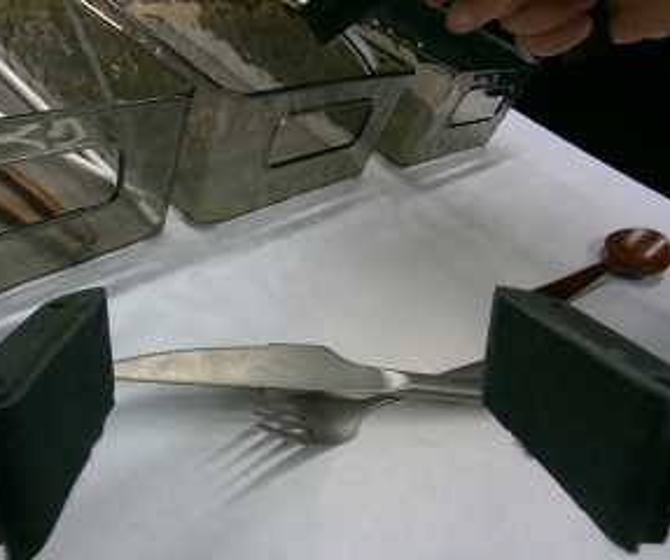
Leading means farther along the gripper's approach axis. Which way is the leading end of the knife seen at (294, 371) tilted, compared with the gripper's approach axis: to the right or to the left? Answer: right
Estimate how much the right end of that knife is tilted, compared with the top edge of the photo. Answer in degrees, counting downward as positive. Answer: 4
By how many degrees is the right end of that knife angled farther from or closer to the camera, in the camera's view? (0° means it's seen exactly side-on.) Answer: farther by 28 degrees
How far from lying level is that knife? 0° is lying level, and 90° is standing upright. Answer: 3 degrees
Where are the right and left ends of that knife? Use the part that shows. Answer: (482, 386) and (116, 357)
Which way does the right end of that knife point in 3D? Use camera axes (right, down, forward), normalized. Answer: x=0.87, y=0.13, z=0.47
